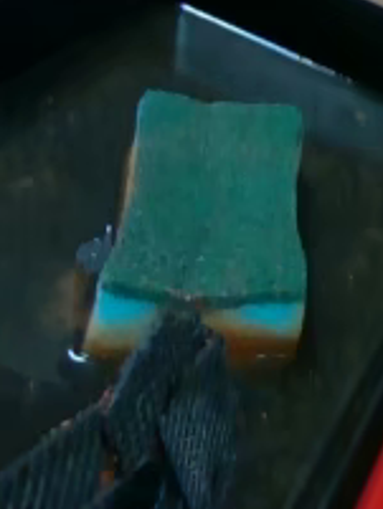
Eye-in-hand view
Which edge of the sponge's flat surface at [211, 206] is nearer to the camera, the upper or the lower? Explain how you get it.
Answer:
Normal (right, down, forward): (0.04, -0.63, -0.78)
Result: Lower.
